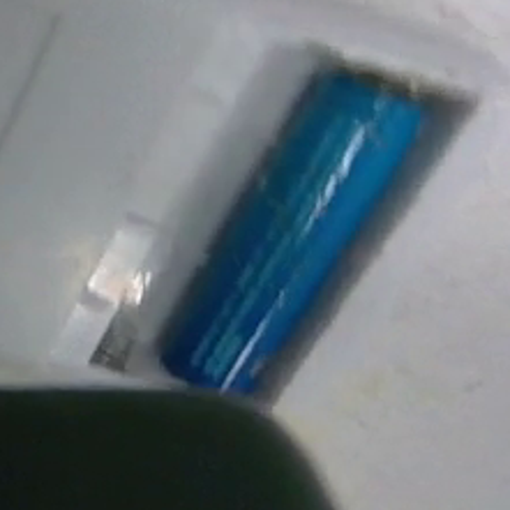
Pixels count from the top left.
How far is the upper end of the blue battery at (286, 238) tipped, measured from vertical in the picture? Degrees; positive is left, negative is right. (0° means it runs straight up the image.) -31
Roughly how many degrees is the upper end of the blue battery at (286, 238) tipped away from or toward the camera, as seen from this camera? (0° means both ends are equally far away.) 12 degrees toward
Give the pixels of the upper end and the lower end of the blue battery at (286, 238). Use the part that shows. (380, 79) and (198, 388)
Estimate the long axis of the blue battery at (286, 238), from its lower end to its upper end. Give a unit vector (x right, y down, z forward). x=0.44, y=-0.87, z=-0.22
